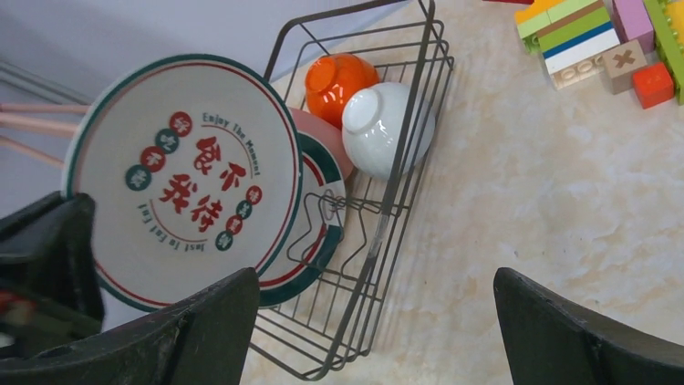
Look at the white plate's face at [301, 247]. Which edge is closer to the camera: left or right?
Left.

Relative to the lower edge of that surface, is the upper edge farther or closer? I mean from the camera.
Closer.

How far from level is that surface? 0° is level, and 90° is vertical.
86 deg.

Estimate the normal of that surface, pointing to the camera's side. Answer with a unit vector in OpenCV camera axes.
x=0.75, y=0.12, z=-0.65

